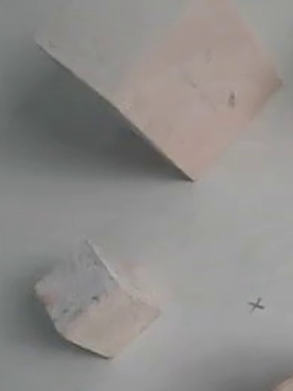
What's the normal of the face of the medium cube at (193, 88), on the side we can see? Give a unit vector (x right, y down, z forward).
x=0.53, y=0.51, z=-0.68
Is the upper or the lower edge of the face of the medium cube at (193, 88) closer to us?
Upper.
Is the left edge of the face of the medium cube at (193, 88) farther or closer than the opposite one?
Closer.
